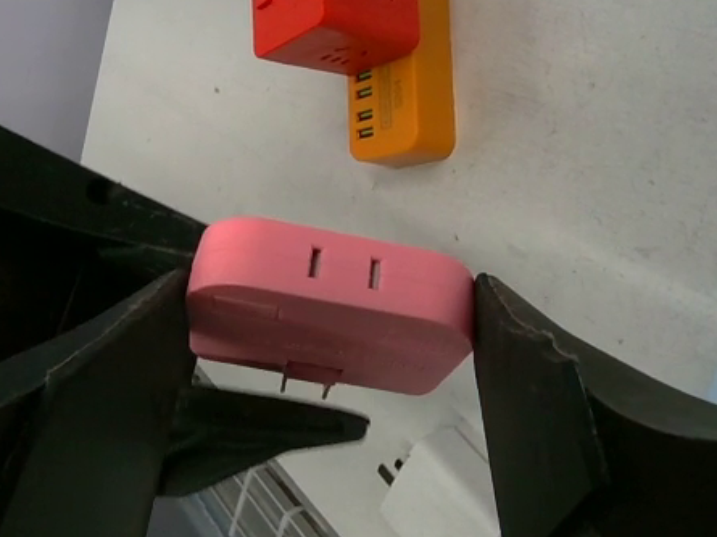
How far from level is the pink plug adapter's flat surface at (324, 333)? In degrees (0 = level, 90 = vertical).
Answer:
64 deg
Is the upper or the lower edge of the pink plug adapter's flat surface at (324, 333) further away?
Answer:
lower
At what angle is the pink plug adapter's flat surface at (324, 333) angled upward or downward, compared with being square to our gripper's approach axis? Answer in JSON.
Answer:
{"direction": "down", "degrees": 2}
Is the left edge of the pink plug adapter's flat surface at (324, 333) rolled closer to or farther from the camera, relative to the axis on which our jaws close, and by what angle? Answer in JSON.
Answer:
{"direction": "farther", "degrees": 4}
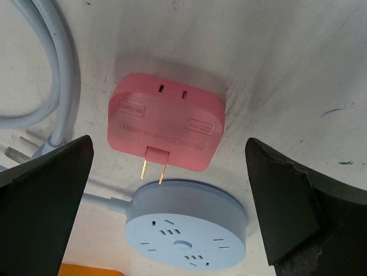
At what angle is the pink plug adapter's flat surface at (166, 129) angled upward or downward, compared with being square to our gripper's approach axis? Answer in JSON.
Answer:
{"direction": "up", "degrees": 9}
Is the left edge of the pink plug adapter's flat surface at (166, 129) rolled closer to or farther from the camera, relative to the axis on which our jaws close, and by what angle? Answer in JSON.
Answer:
{"direction": "farther", "degrees": 9}
